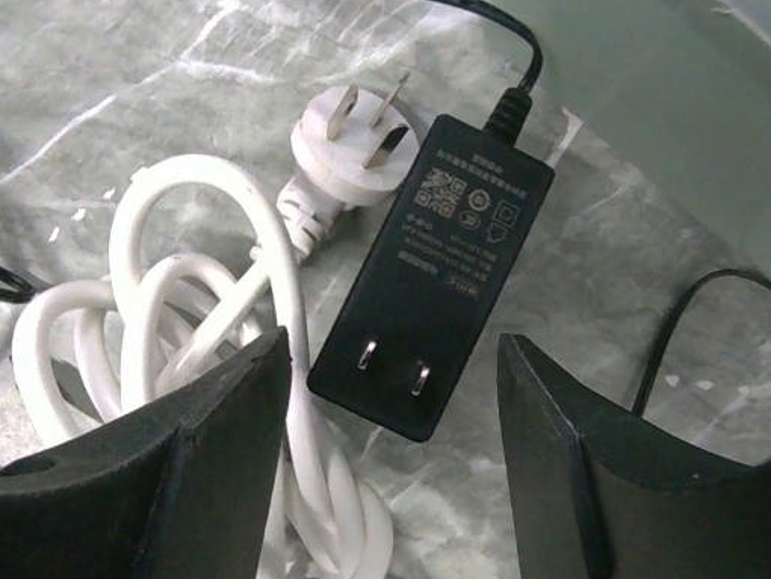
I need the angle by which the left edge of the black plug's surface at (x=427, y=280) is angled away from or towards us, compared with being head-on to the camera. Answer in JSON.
{"direction": "towards", "degrees": 5}

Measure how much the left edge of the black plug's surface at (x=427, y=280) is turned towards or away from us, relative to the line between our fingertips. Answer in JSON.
{"direction": "towards", "degrees": 4}

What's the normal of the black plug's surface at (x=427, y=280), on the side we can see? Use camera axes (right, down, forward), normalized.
x=0.02, y=-0.03, z=-1.00

